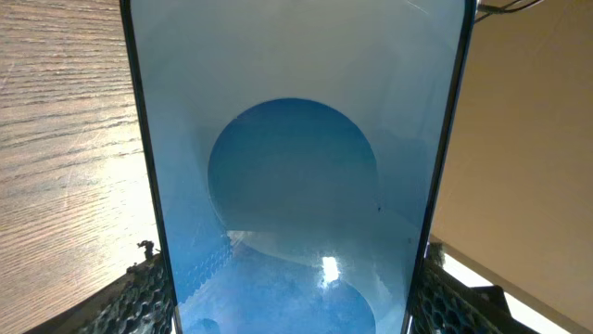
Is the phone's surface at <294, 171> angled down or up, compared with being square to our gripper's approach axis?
Up
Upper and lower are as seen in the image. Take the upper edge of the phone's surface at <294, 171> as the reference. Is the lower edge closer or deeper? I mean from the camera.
Deeper
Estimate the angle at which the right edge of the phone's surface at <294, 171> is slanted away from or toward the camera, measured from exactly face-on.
Toward by 1 deg
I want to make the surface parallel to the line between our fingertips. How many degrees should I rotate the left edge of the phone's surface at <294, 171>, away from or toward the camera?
0 deg
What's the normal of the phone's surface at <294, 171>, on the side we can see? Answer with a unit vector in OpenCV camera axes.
x=-0.01, y=0.29, z=-0.96
